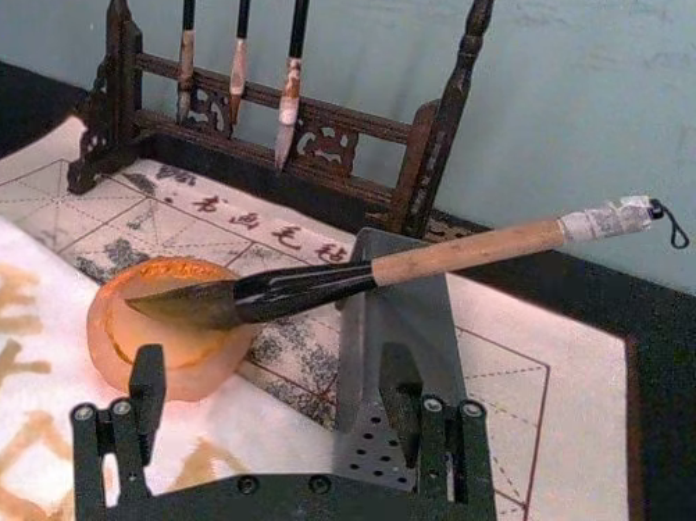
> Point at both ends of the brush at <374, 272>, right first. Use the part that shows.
<663, 210> and <130, 324>
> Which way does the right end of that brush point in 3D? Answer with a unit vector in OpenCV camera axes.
x=0.94, y=-0.22, z=-0.24
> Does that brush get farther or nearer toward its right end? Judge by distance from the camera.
nearer
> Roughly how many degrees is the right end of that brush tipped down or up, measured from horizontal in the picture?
up by 12°
